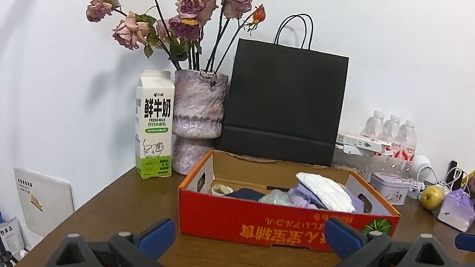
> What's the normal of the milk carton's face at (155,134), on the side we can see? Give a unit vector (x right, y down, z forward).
(0.55, 0.19, -0.81)
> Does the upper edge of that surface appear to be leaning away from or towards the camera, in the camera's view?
towards the camera
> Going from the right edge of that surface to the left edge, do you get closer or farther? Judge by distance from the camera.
closer
